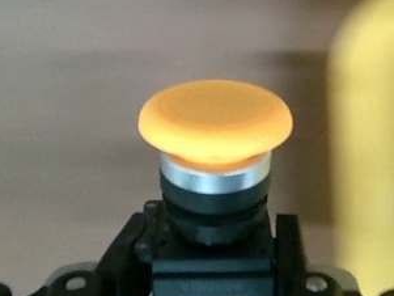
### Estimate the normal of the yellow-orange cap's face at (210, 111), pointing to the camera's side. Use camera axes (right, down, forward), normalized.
[-0.06, -0.80, -0.59]

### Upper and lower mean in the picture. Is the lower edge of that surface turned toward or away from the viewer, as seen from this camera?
toward the viewer

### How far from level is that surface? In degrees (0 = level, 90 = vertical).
82 degrees

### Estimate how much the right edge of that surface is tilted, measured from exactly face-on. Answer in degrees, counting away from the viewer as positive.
-4

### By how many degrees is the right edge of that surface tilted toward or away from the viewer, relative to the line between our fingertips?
0 degrees

